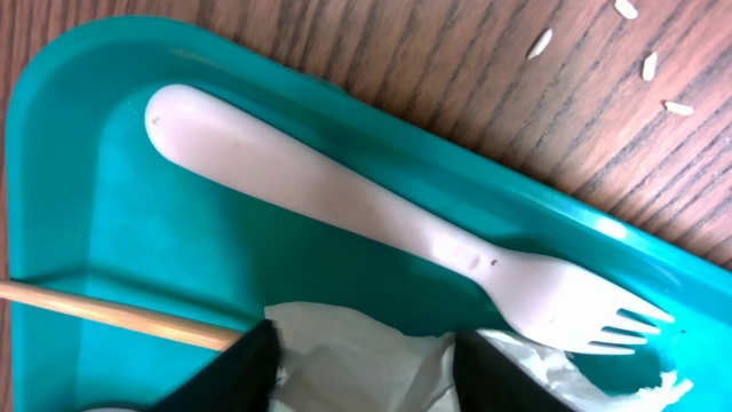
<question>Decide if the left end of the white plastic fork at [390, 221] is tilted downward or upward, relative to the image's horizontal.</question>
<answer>Up.</answer>
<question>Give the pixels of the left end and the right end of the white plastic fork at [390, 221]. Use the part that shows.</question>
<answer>[147, 106] and [659, 349]</answer>
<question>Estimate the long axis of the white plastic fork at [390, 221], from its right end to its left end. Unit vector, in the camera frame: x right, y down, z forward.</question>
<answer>[-0.90, -0.43, -0.03]</answer>
